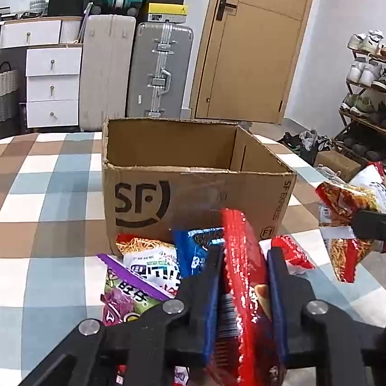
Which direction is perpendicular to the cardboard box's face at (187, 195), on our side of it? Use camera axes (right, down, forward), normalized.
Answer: [0.26, 0.54, -0.80]
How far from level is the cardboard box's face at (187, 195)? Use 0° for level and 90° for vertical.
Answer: 90°
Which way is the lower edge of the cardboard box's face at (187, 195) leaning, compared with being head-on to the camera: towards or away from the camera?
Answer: Away from the camera
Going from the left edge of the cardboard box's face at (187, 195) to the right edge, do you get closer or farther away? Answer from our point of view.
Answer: Farther away
